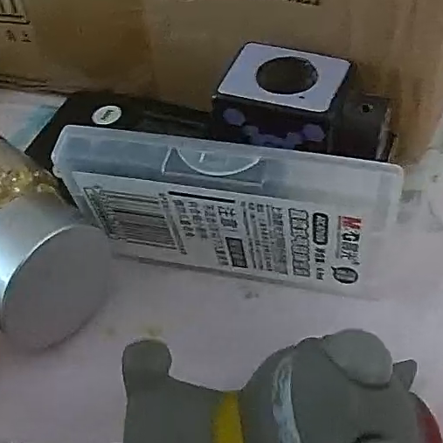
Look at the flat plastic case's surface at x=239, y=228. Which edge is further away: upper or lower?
Lower
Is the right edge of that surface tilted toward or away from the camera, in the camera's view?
Toward
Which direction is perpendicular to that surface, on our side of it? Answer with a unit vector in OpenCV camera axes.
[-0.24, 0.84, -0.49]
